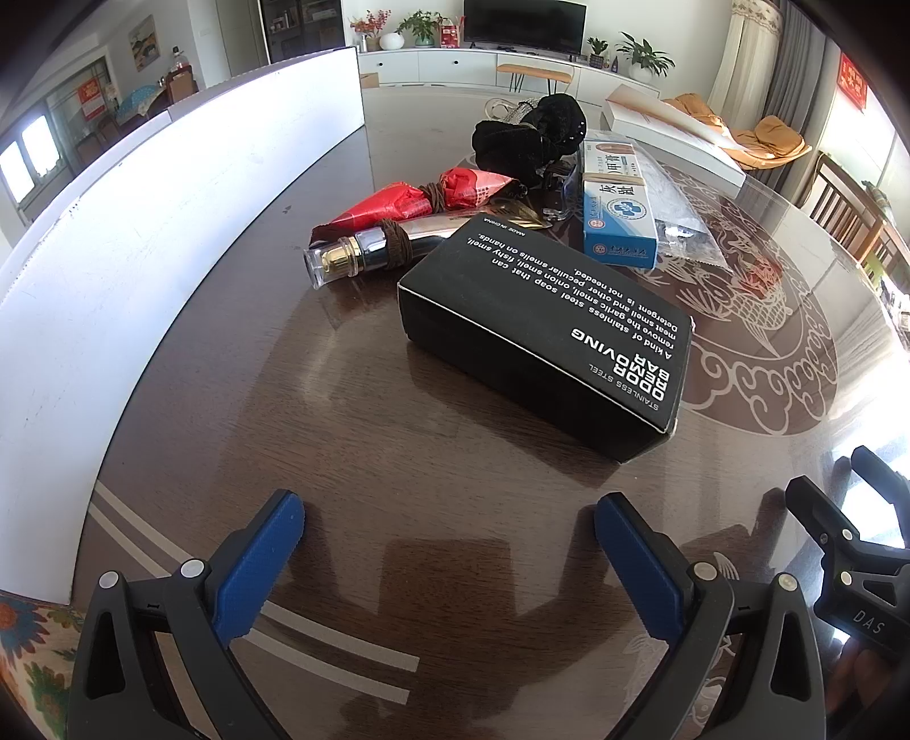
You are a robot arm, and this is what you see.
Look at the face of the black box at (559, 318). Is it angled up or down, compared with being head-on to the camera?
Up.
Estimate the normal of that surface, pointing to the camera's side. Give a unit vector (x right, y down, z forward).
(0.02, -0.52, -0.85)
